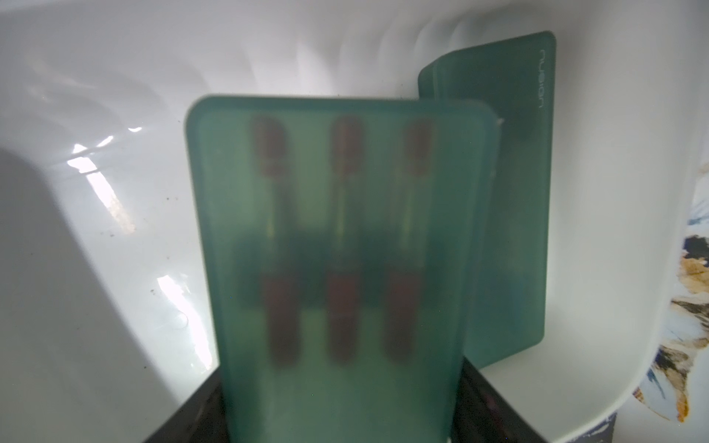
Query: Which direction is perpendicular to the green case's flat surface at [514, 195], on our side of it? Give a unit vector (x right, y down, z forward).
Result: x=0.21, y=0.31, z=-0.93
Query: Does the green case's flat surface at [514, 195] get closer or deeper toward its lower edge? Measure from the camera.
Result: deeper
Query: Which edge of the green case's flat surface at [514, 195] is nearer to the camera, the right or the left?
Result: left
